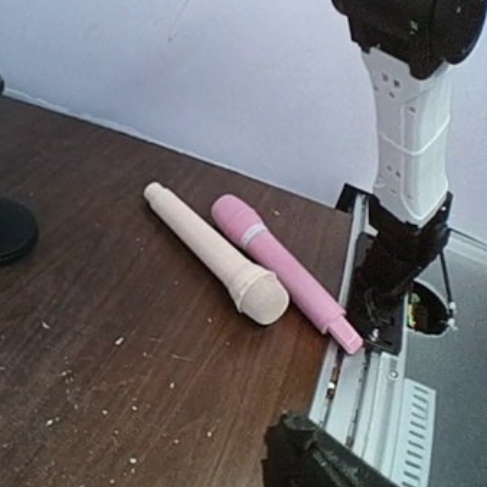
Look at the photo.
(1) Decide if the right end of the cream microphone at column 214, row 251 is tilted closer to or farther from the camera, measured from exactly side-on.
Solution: Closer.
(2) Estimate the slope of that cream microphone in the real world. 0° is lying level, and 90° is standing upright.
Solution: 5 degrees.
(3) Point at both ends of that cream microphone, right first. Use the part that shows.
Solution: column 280, row 317 and column 147, row 186
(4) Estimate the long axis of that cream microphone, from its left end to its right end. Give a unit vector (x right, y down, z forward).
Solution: x=0.61, y=0.54, z=-0.58
